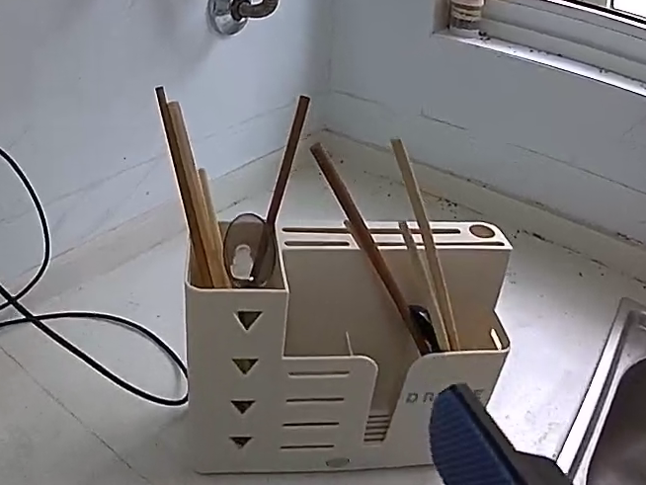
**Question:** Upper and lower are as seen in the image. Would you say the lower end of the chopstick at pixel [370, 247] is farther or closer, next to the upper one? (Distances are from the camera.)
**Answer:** Farther.

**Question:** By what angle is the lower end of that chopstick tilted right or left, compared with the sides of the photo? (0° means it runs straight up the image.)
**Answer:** Right by 28°.

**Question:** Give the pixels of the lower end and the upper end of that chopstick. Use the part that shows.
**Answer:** [424, 352] and [313, 144]

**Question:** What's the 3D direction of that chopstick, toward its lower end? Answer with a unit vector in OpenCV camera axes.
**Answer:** (0.47, 0.80, 0.37)

